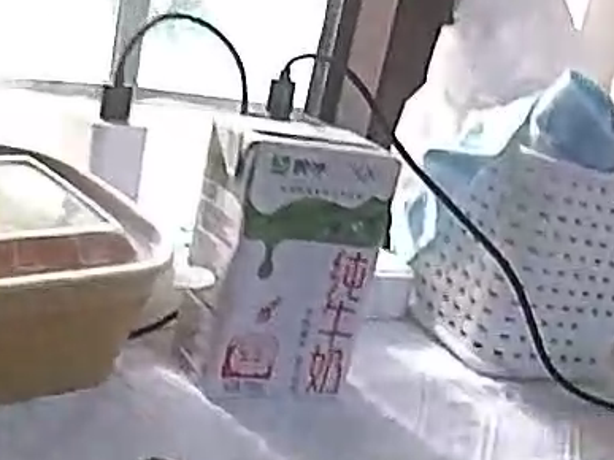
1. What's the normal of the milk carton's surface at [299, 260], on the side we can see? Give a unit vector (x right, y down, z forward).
[0.43, 0.35, -0.83]
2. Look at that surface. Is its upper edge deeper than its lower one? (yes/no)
no
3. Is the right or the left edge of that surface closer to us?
left
